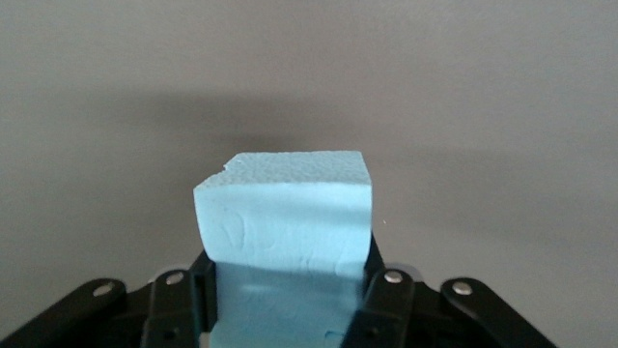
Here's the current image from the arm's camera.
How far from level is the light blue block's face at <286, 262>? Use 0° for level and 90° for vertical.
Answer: 13°
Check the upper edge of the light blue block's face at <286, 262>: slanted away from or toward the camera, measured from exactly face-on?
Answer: toward the camera
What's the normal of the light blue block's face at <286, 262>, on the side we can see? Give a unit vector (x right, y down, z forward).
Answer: (0.01, 0.16, -0.99)
